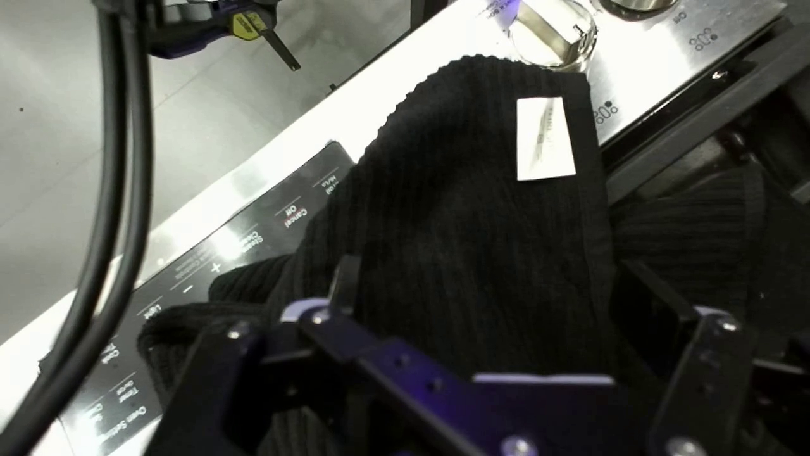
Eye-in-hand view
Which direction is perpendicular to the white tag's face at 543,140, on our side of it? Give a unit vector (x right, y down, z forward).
x=-0.01, y=-0.09, z=-1.00
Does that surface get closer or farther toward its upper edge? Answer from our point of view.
Farther.
